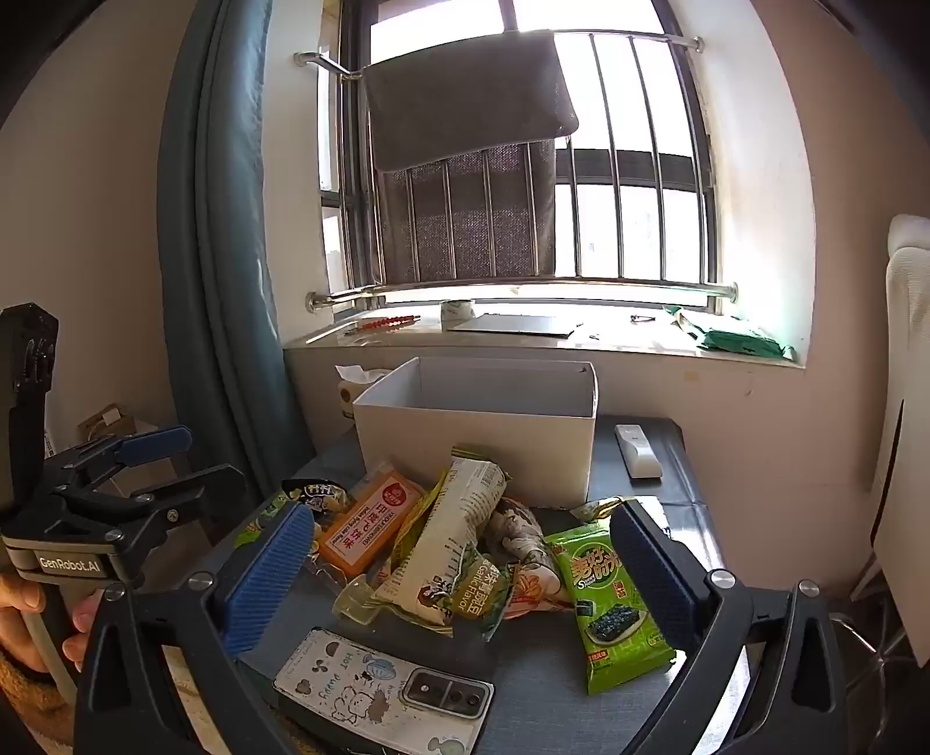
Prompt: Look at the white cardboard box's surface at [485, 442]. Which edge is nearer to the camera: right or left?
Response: Right.

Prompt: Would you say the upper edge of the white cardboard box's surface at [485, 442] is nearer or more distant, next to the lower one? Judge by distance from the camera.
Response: Nearer.

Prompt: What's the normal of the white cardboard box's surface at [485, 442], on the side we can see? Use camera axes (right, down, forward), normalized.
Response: (-0.28, 0.33, -0.90)

